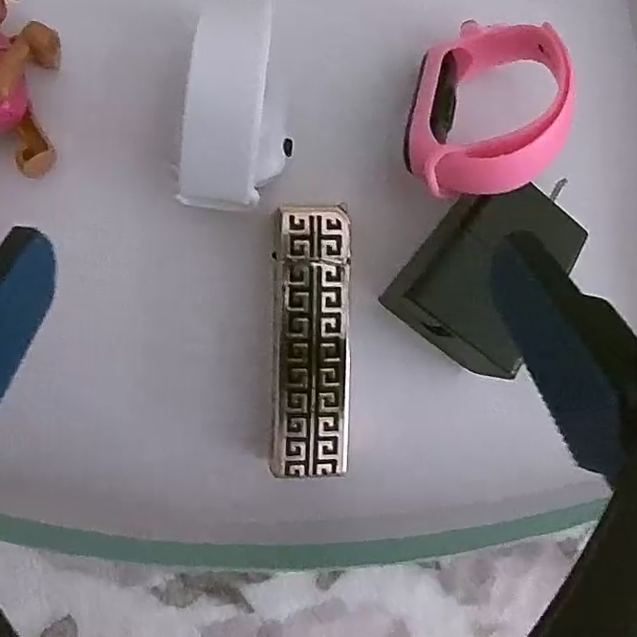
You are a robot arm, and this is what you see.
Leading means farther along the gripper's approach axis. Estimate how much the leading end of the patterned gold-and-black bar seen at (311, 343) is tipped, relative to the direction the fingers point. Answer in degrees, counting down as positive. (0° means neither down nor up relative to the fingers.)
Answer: -56
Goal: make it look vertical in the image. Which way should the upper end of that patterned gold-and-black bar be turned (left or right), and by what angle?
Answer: 0°.
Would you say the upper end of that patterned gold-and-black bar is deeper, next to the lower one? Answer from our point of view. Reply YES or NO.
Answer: NO
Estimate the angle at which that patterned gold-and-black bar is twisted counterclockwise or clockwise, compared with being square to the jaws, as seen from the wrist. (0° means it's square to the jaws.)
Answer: 1° counterclockwise.
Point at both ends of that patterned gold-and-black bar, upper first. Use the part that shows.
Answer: (310, 205) and (312, 478)
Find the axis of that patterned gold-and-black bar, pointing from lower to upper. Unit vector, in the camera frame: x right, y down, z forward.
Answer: [-0.02, -1.00, -0.09]
